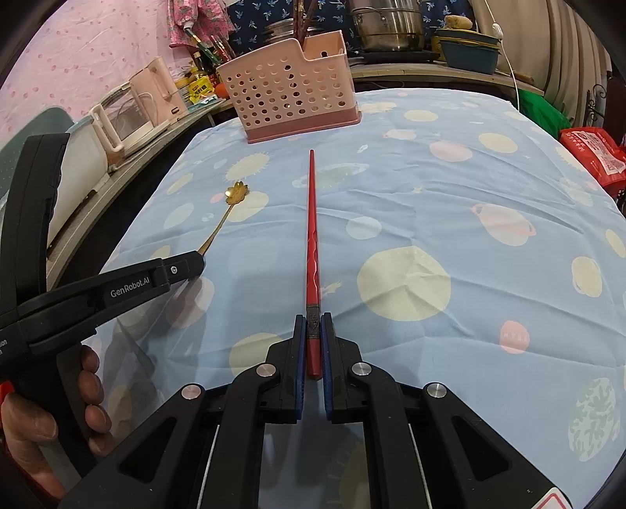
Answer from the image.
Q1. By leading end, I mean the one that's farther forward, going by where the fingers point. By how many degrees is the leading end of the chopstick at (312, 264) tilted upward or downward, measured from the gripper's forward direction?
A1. Up by 34°.

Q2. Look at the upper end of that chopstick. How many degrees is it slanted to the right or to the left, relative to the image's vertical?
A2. Left by 1°.

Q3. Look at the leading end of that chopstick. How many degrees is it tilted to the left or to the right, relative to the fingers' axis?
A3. Left by 1°.

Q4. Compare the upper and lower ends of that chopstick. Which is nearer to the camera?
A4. Lower.

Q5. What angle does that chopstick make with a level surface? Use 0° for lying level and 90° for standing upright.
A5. 2°.

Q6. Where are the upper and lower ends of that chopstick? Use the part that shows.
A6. (311, 149) and (314, 380)

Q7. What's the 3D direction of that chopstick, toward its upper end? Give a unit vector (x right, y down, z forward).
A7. x=-0.01, y=-0.73, z=0.68

